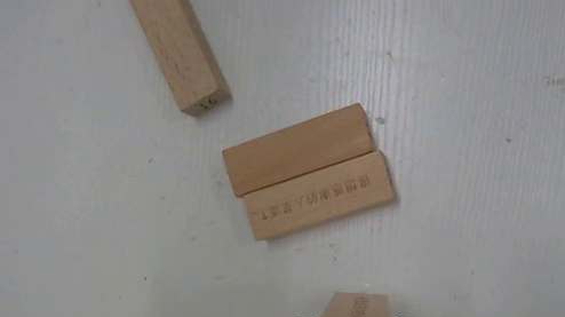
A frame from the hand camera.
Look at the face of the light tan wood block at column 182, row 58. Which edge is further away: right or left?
left
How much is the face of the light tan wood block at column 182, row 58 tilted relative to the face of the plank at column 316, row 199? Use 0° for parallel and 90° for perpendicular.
2°
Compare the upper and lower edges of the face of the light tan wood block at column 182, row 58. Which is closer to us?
lower
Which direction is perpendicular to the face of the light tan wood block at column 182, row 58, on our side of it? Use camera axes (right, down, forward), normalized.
(-0.34, -0.15, -0.93)
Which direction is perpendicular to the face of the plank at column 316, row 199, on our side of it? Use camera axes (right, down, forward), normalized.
(-0.33, -0.12, -0.94)
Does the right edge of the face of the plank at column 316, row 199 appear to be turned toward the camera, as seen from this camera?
yes
